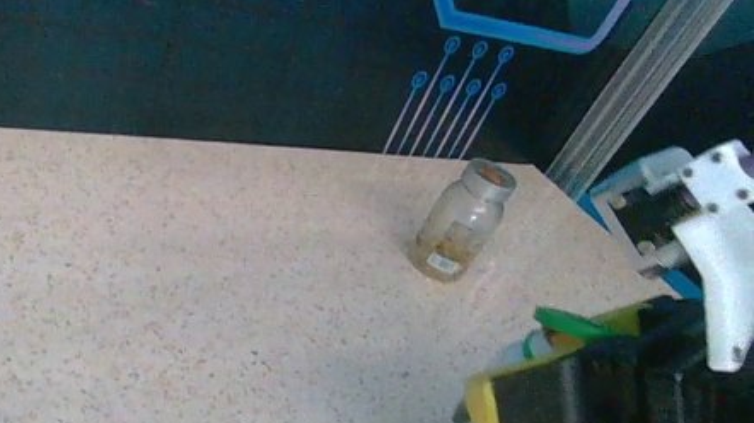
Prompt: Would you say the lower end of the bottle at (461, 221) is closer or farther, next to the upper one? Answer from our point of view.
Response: farther

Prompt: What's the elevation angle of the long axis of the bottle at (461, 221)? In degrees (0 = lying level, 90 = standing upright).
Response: 83°

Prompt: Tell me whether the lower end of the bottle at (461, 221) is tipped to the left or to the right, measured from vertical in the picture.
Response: to the left

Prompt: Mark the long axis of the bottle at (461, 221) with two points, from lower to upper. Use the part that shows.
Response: (424, 274) and (500, 166)

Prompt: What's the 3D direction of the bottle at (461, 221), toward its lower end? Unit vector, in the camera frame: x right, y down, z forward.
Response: (-0.48, 0.80, 0.37)

